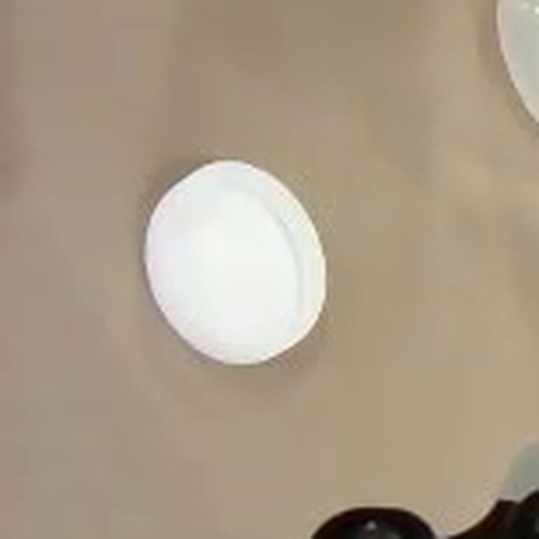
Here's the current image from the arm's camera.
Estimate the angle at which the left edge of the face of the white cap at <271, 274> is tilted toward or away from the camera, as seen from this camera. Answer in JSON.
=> {"direction": "toward", "degrees": 31}
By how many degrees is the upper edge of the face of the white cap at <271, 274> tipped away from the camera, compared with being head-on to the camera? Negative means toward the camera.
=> 13
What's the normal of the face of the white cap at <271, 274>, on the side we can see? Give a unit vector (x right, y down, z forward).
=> x=0.50, y=-0.20, z=-0.84
